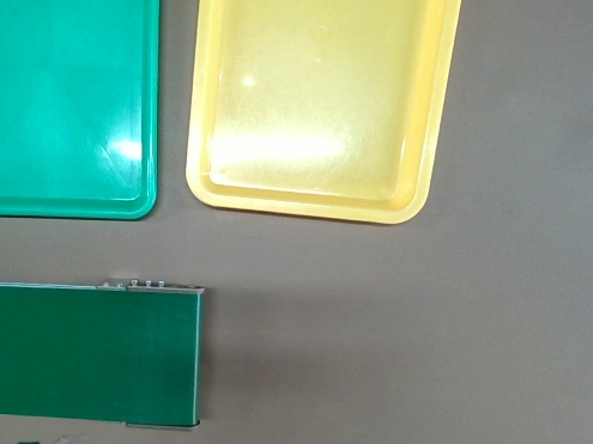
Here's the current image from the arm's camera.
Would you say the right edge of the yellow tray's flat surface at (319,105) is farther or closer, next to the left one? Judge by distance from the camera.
farther
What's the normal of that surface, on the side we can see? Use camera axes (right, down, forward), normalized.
x=0.12, y=0.03, z=-0.99
